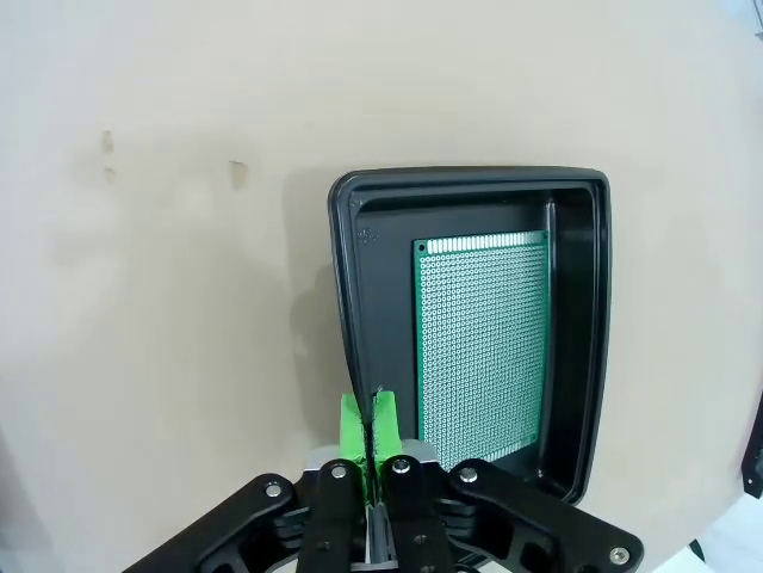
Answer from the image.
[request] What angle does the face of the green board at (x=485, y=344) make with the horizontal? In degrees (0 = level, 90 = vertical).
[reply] 2°
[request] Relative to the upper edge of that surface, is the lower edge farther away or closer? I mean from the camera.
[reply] Farther away
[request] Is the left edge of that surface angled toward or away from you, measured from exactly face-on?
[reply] Toward
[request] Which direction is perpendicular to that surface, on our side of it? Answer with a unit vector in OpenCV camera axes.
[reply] [0.34, 0.16, -0.93]
